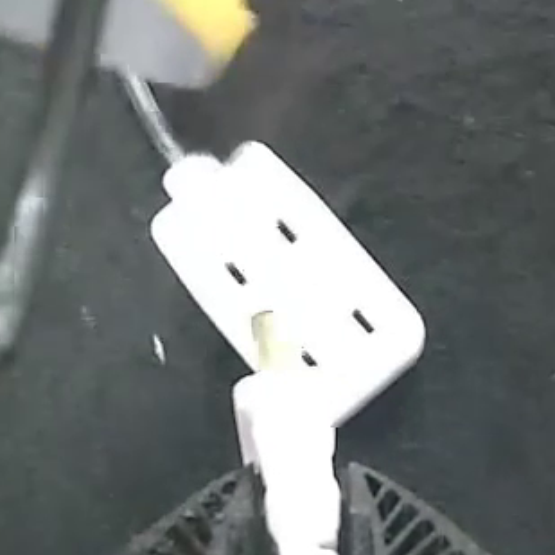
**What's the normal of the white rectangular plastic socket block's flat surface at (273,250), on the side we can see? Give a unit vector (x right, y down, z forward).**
x=-0.14, y=-0.29, z=-0.95

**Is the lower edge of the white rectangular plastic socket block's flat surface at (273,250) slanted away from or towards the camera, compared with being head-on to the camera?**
Towards.

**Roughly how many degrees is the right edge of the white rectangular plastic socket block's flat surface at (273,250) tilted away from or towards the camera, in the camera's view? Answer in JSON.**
{"direction": "towards", "degrees": 9}

